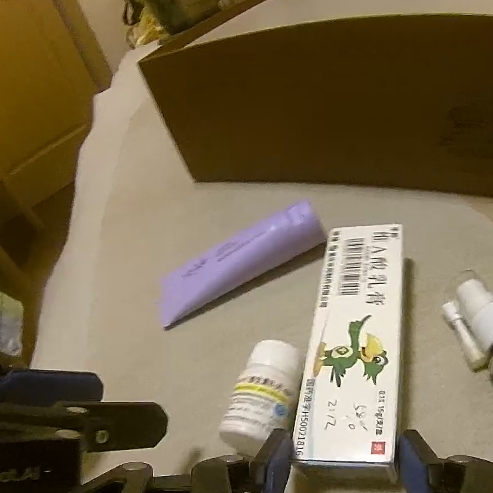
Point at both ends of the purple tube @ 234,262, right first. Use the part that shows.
317,216 and 154,311
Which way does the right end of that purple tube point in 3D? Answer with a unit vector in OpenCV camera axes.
x=0.85, y=-0.49, z=-0.22
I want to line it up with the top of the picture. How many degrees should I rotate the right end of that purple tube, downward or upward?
turn it 30 deg down
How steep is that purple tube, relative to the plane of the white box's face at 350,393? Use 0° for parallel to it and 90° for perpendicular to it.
11 deg
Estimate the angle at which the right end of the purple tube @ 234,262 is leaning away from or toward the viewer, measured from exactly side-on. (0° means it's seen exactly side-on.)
16 deg toward
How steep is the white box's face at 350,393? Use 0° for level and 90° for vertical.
1 deg
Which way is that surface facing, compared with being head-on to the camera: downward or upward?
up
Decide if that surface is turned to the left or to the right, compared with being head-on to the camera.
left
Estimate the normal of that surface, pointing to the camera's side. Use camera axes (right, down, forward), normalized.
x=-0.35, y=-0.72, z=-0.60
